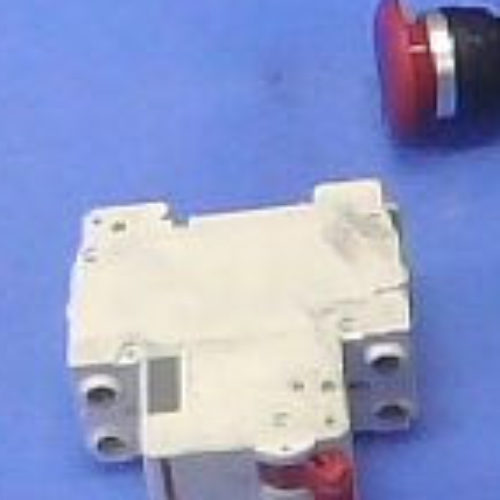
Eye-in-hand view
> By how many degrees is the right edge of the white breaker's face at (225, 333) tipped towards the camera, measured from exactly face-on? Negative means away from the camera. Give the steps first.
Normal (right, down, forward): [-0.07, -0.62, -0.78]
Result: 6
